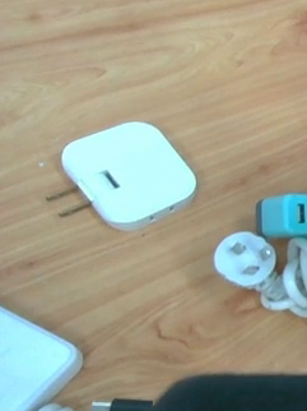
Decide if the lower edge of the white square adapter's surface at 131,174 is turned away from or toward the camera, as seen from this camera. toward the camera
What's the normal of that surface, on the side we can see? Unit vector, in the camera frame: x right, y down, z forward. (-0.05, -0.38, -0.92)
